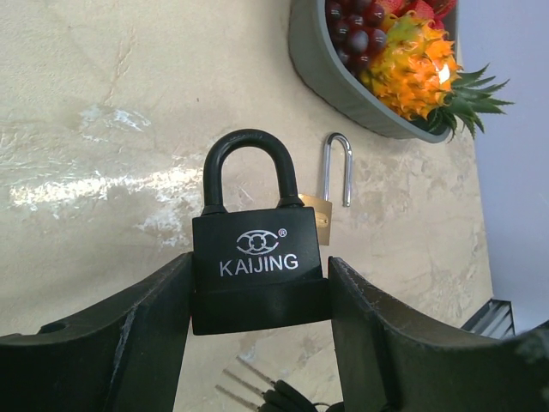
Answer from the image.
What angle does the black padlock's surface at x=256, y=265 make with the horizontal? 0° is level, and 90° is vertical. 38°
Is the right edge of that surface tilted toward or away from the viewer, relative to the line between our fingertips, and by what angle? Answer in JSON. {"direction": "away", "degrees": 1}
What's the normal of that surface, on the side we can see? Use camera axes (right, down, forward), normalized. (0.02, -0.27, -0.96)
